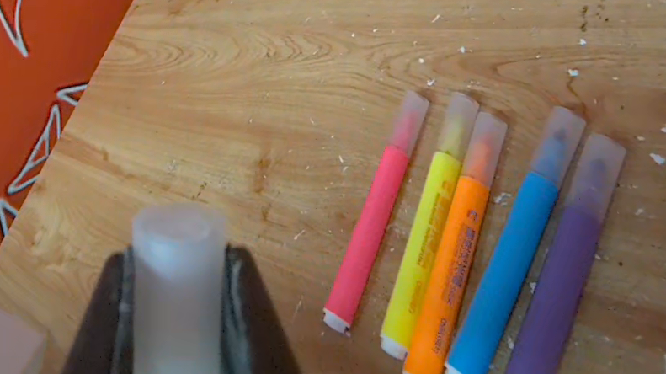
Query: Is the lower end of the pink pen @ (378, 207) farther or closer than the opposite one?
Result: closer
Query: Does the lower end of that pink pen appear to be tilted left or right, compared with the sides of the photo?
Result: left
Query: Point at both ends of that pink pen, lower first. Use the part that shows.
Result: (334, 329) and (419, 94)
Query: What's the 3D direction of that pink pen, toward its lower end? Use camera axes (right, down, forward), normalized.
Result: x=-0.42, y=0.89, z=-0.16
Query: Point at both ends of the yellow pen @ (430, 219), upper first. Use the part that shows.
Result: (465, 95) and (391, 355)
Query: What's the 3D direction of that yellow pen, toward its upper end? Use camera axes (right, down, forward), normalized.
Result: x=0.40, y=-0.89, z=0.22
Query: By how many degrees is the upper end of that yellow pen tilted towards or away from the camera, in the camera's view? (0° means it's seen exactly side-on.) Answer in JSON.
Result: {"direction": "away", "degrees": 14}
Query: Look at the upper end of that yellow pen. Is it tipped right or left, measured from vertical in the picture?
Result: right
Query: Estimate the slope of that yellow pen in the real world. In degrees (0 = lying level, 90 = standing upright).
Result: 1 deg
